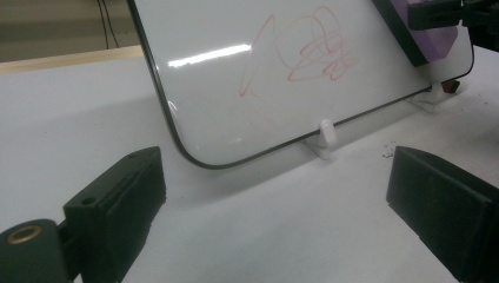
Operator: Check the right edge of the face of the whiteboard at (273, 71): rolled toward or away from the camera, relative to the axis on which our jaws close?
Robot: Away.
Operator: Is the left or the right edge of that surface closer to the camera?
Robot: Left.
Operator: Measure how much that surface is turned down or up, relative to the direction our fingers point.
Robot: 20° up.
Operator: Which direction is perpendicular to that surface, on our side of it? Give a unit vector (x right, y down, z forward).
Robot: x=0.42, y=-0.04, z=-0.91
